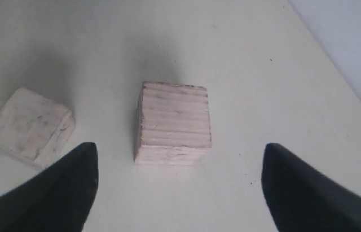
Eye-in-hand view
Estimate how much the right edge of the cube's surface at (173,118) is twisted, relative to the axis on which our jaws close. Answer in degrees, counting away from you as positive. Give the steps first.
Normal (right, down, forward): [0.17, -0.34, -0.93]
Line between the fingertips: [1.00, 0.02, 0.02]
Result: 8

